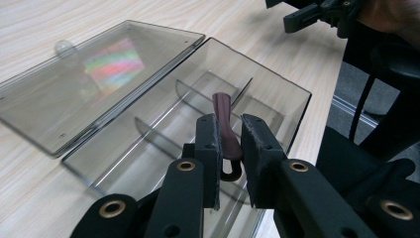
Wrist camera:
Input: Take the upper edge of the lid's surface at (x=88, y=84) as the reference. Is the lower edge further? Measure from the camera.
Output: no
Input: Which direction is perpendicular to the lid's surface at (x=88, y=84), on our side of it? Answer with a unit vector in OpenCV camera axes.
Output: x=0.21, y=-0.56, z=-0.80
